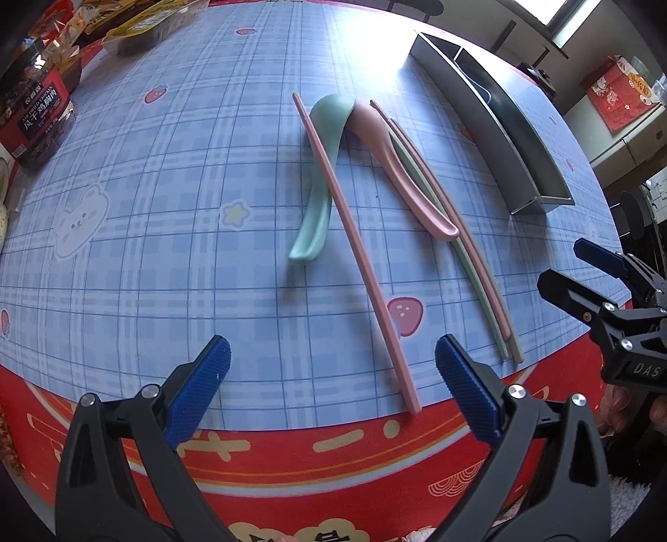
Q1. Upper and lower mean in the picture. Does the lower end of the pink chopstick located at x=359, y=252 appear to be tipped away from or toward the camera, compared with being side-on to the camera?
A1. toward

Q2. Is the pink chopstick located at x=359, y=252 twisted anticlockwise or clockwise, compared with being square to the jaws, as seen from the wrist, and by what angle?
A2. 21 deg anticlockwise

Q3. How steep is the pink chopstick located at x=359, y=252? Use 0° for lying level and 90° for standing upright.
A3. 5 deg

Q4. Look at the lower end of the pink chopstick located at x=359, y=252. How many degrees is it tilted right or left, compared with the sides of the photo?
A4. 21 deg right

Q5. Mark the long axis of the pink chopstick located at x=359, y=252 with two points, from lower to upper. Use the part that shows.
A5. x=415, y=414 and x=294, y=92

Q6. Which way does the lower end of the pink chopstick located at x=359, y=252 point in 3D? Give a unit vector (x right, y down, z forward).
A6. (0.34, 0.94, -0.10)

